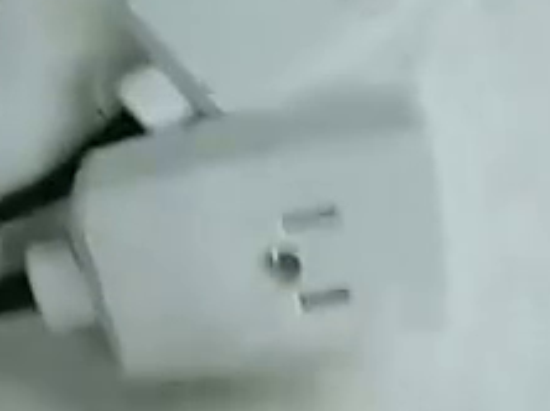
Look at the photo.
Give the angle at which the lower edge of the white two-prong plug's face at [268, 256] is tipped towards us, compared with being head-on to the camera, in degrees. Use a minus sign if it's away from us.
-23

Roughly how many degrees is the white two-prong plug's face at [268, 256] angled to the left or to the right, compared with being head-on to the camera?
Left by 4 degrees

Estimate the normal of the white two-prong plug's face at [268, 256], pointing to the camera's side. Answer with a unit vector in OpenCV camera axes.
(-0.07, 0.34, -0.94)

